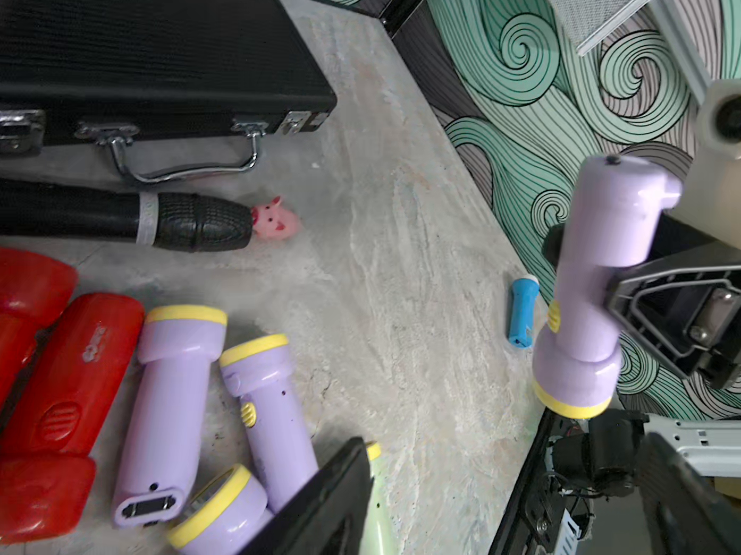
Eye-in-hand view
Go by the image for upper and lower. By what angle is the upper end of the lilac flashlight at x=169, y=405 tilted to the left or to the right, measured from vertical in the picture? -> 11 degrees right
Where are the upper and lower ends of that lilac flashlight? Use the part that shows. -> x=188, y=305 and x=146, y=524
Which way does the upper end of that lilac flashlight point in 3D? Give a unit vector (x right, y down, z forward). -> (-0.01, -0.94, 0.33)
